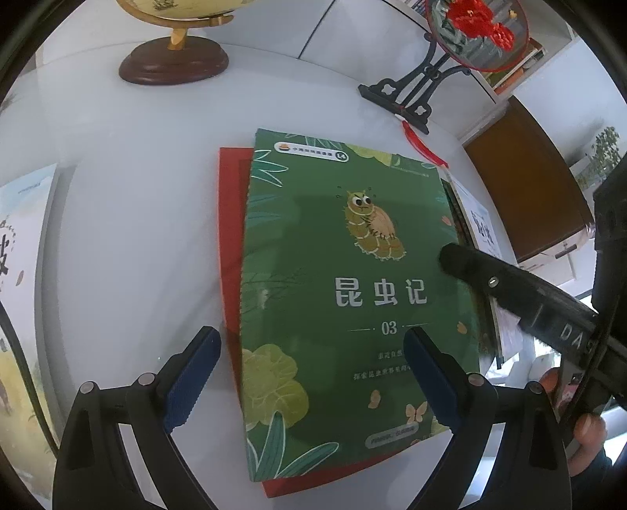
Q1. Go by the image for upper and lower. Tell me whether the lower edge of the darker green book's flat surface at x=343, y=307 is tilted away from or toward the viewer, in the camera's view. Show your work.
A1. Normal (right, down, forward): x=0.29, y=-0.37, z=-0.88
Result: toward the viewer

